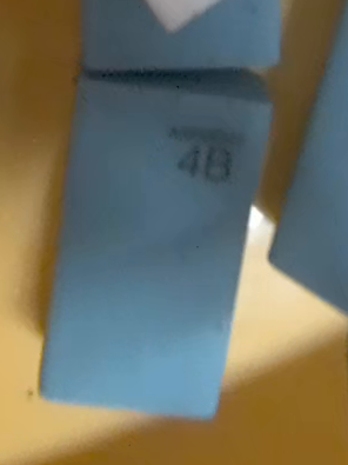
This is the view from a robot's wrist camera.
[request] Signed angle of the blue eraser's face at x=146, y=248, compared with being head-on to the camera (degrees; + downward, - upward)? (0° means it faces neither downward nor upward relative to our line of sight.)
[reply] 36
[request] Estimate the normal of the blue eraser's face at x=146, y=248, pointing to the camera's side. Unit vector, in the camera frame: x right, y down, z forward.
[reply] [0.09, 0.57, -0.82]
